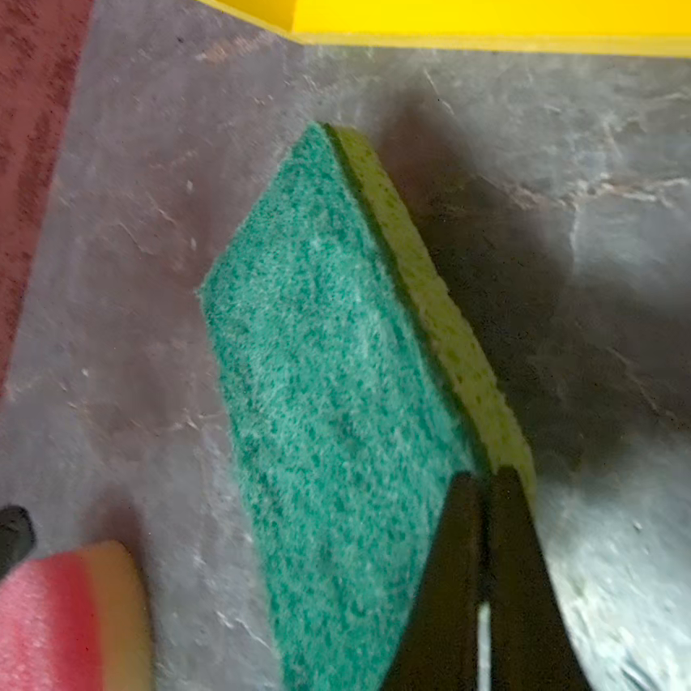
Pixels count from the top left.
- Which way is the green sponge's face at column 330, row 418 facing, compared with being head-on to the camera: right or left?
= Left.
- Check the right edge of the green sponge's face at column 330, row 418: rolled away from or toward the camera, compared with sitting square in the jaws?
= Toward.
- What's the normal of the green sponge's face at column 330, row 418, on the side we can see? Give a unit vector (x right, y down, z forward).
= [-0.81, -0.03, -0.59]
